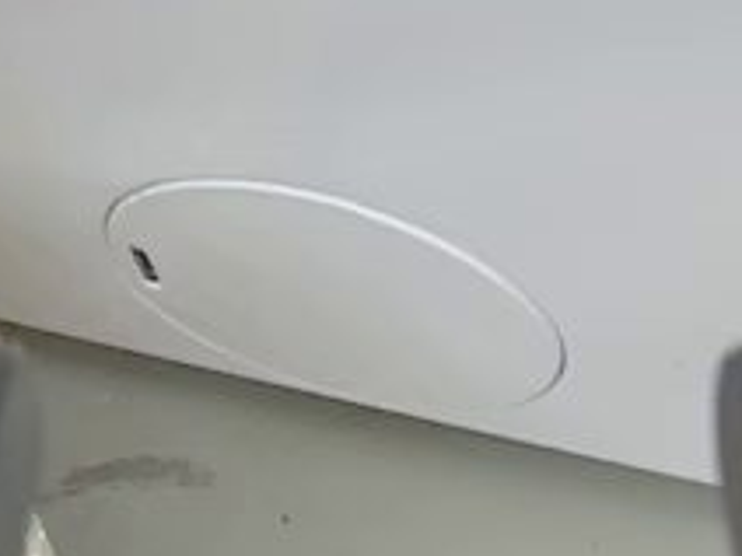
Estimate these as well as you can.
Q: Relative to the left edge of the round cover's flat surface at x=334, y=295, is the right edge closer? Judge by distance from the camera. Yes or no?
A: Yes
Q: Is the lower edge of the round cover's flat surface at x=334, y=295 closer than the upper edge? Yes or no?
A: No
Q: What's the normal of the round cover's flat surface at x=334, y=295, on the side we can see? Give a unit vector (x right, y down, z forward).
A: [-0.28, 0.85, -0.45]
